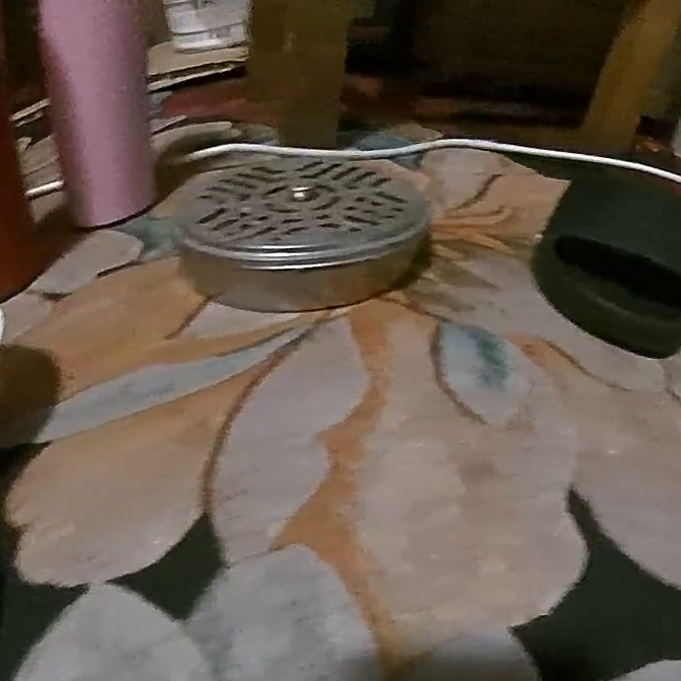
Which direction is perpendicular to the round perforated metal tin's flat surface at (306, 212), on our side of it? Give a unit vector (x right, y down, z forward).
[0.04, -0.78, -0.62]
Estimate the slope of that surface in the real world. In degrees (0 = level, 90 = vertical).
1°
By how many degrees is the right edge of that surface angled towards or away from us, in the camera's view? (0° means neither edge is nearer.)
2° away
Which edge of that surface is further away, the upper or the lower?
upper
